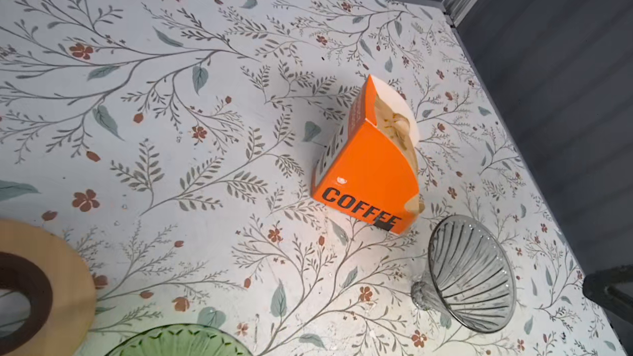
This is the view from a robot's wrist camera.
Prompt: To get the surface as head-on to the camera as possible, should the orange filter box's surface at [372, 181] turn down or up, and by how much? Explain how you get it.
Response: Normal (right, down, forward): x=-0.20, y=0.76, z=-0.62
Result: Turn it up by 50 deg.

